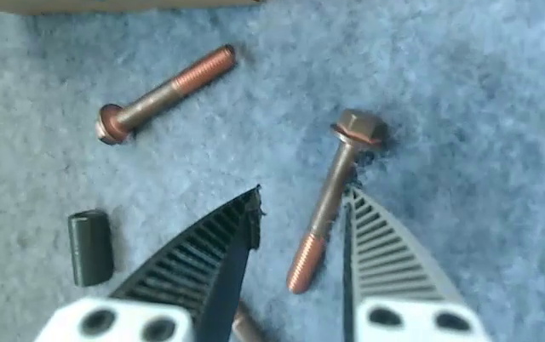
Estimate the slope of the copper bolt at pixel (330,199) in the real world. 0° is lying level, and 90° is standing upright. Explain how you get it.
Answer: Ends: upper (365,110); lower (294,293)
Axis, lower to upper (right, down, forward): (0.28, -0.87, -0.40)
Up: (-0.42, 0.16, -0.89)
Result: 6°
